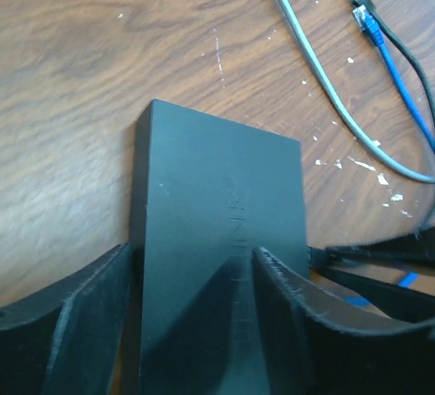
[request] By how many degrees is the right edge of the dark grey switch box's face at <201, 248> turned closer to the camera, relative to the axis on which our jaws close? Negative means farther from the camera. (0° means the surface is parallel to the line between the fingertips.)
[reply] -31
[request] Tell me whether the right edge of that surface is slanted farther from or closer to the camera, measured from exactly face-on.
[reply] farther from the camera
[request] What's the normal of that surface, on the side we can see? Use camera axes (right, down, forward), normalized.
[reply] x=0.54, y=-0.23, z=-0.81
